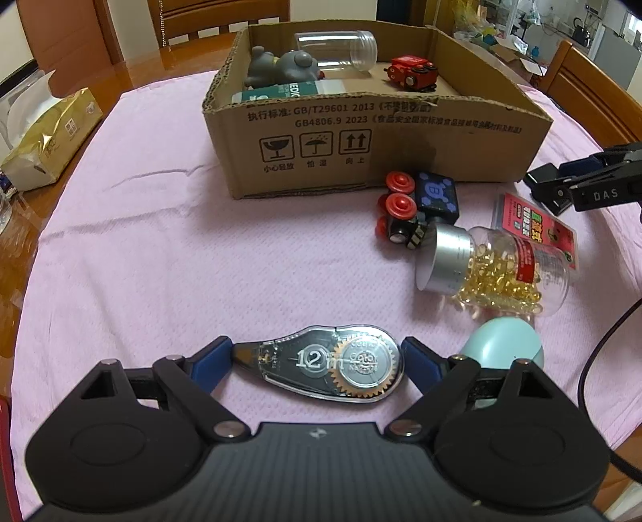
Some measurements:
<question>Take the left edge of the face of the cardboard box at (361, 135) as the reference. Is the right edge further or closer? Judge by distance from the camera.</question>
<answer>further</answer>
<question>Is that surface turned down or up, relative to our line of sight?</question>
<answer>down</answer>
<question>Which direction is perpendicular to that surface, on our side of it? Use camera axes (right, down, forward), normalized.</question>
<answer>[0.13, 0.84, -0.53]</answer>
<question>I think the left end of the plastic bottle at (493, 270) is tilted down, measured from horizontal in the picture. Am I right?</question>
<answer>no</answer>
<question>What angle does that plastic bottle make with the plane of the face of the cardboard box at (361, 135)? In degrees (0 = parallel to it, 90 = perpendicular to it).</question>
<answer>20 degrees</answer>
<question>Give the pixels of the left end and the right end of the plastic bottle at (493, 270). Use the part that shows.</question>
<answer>(417, 254) and (568, 288)</answer>
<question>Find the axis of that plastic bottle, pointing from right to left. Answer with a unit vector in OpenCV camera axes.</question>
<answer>[-0.97, -0.18, 0.14]</answer>
